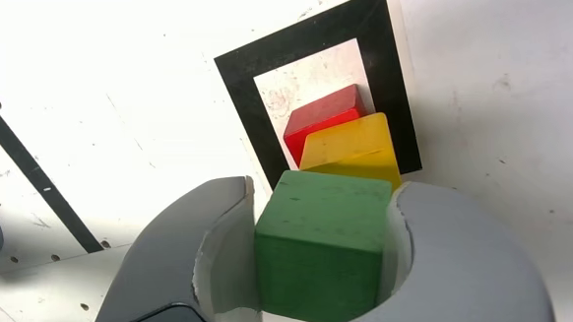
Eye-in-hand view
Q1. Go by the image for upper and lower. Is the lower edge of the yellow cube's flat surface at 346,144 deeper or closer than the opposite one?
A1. Closer

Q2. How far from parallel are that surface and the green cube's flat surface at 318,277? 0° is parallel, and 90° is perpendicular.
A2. 79°

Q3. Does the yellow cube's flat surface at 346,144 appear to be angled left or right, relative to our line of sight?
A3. Left

